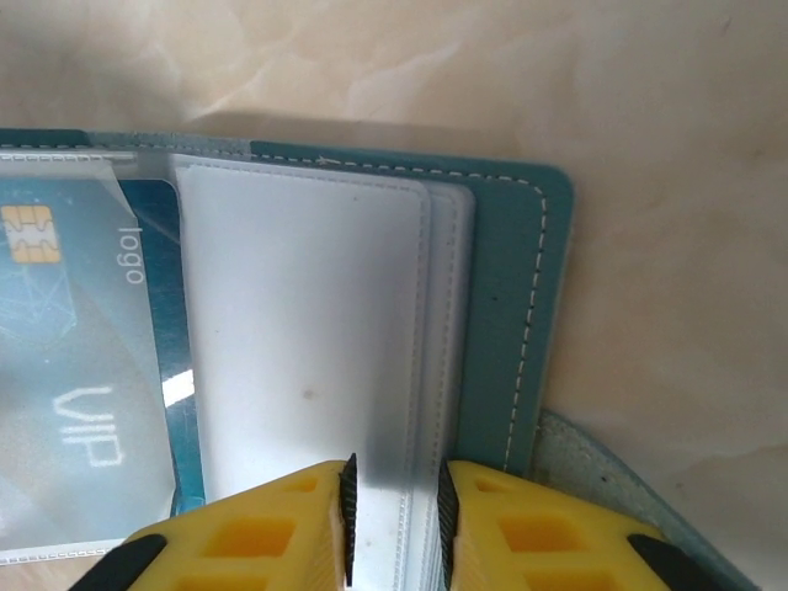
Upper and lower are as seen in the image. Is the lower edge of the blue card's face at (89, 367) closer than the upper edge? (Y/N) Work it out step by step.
Normal (right, down, forward): x=0.15, y=0.32, z=-0.94
Result: N
